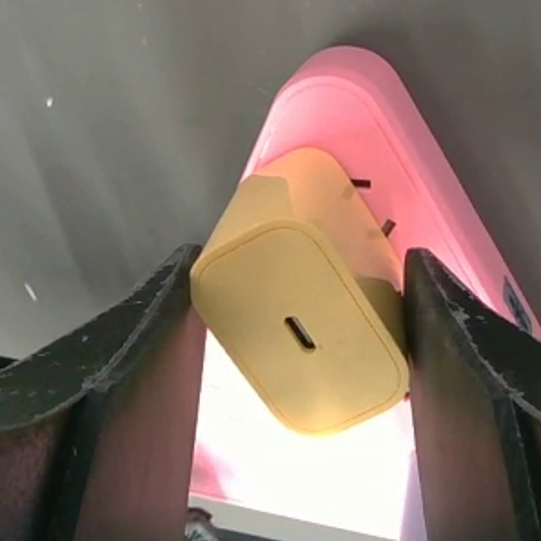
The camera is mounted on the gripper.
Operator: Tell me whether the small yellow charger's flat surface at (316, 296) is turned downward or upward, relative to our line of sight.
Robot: Down
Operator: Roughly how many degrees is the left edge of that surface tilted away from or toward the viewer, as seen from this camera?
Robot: Away by 4 degrees
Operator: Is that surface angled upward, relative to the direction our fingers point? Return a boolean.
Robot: True
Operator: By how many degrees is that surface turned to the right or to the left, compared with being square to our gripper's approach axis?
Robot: Left by 4 degrees
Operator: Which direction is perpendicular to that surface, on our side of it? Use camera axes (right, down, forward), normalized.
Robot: [-0.12, 0.48, -0.87]
